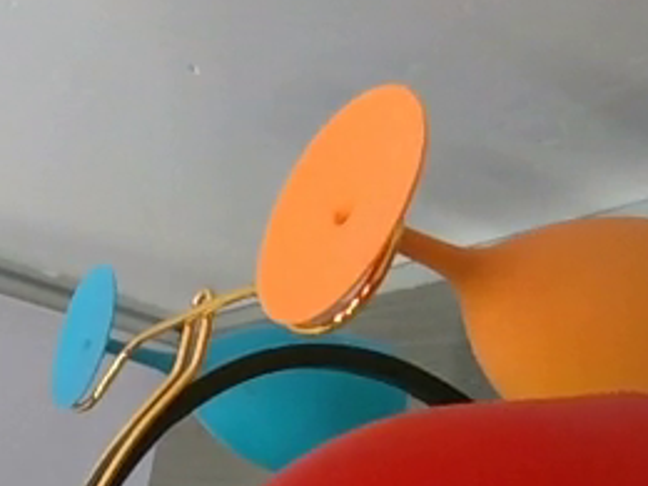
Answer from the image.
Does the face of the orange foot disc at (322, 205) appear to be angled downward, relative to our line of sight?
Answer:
no
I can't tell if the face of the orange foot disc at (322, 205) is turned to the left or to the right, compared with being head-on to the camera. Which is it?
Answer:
left
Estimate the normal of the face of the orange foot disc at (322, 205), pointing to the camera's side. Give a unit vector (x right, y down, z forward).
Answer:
x=-0.79, y=-0.36, z=-0.50
